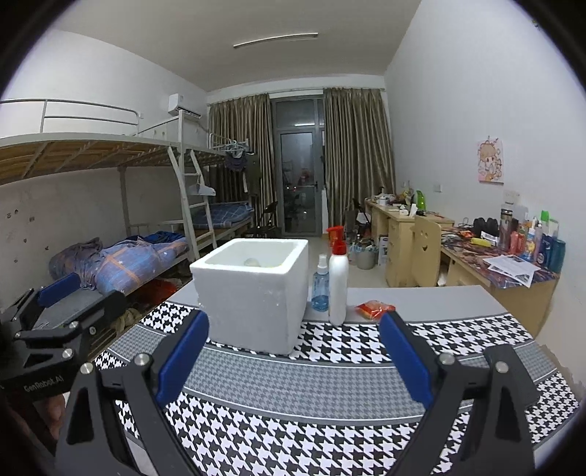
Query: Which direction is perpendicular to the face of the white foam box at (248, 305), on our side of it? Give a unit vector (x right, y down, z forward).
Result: x=-0.23, y=0.25, z=-0.94
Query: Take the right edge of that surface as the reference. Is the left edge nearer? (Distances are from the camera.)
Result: No
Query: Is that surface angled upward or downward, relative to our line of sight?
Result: Down
